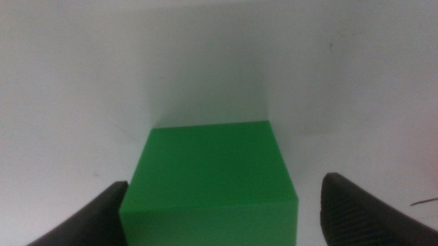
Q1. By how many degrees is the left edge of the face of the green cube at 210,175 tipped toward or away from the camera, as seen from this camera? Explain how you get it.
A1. Normal (right, down, forward): [-0.05, -0.89, -0.46]
Result: away from the camera by 6°

